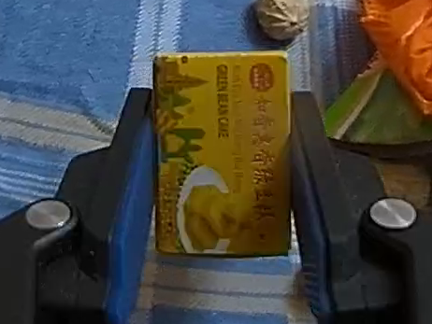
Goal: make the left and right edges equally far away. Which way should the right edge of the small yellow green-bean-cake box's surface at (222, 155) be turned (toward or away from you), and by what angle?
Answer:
turn it 3 deg away from me
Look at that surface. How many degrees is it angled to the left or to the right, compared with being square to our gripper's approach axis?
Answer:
3 deg to the left
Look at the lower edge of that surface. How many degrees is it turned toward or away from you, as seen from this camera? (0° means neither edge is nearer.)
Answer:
5 deg away from me
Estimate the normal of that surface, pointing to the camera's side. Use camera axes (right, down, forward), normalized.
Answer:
x=-0.06, y=0.09, z=-0.99
